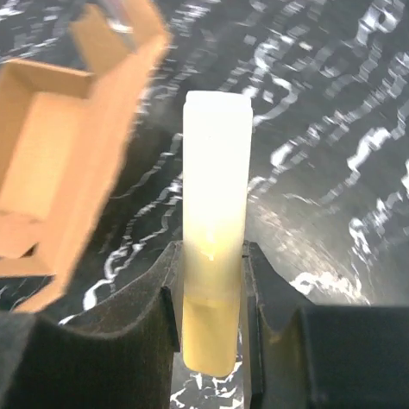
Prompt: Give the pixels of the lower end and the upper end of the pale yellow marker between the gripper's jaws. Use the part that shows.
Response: x=206, y=376 and x=219, y=91

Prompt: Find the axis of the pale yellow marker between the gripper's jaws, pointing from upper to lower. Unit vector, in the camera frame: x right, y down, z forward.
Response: x=-0.03, y=0.95, z=0.31

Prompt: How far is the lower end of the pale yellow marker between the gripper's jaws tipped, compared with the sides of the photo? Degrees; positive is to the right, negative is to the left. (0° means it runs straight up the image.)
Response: -2

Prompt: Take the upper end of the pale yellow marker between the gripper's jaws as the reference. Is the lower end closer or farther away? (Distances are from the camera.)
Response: Farther away.

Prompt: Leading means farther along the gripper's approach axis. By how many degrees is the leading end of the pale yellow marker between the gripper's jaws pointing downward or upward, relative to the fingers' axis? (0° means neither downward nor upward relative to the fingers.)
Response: Up by 58 deg.

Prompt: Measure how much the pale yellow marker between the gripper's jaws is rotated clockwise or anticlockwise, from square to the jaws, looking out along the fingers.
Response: Clockwise by 4 deg.

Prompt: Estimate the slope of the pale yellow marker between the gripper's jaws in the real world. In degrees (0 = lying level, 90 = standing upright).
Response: 29 deg.

